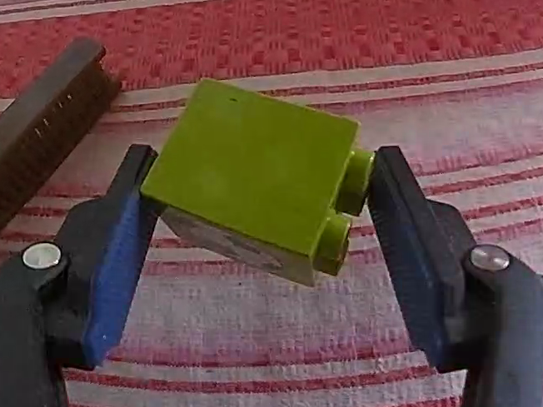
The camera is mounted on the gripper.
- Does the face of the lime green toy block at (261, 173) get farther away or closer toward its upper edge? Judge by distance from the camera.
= Farther away
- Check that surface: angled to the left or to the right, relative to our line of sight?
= To the left
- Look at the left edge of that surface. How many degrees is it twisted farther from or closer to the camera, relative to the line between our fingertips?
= Farther from the camera by 8 deg
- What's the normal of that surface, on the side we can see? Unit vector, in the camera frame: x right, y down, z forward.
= [-0.12, -0.30, -0.95]
